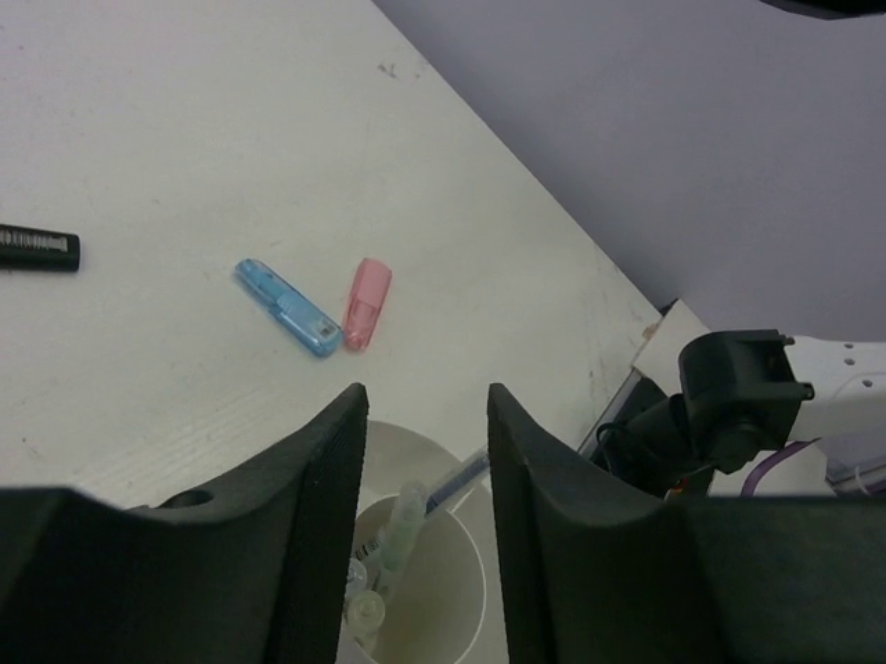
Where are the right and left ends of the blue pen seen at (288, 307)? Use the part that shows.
(334, 350) and (241, 261)
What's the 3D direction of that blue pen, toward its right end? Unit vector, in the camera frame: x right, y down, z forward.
x=0.73, y=0.69, z=-0.05
